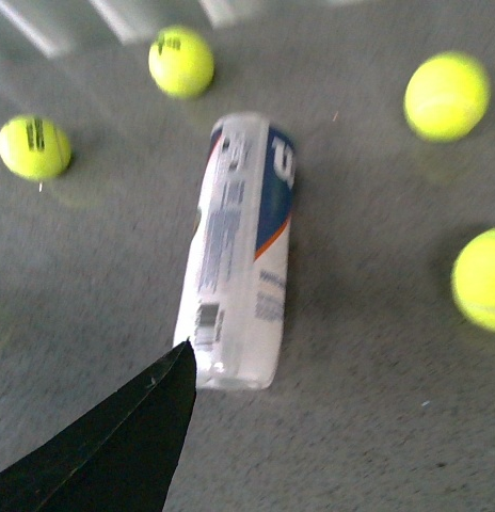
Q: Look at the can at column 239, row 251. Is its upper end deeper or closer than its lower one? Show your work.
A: Ends: upper column 253, row 113; lower column 225, row 388
Axis, lower to upper (right, down, forward): [0.09, -0.93, 0.36]
Result: Deeper.
